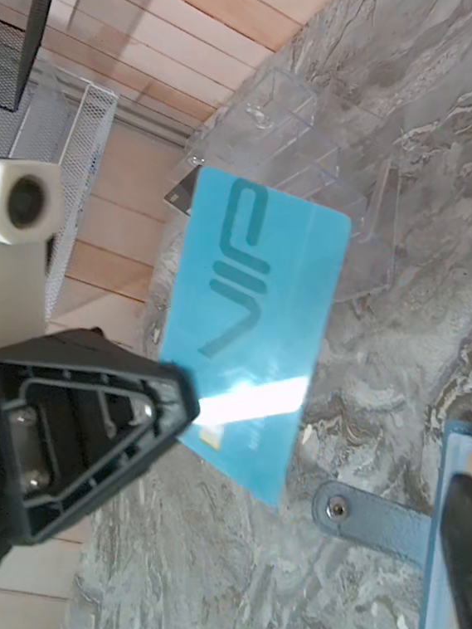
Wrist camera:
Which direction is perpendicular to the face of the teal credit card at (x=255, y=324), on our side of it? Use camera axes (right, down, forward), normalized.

x=-0.53, y=0.18, z=-0.83

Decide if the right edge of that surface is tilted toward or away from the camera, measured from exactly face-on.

toward the camera

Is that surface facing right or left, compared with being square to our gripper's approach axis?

left

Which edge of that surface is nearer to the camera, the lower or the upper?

the upper edge

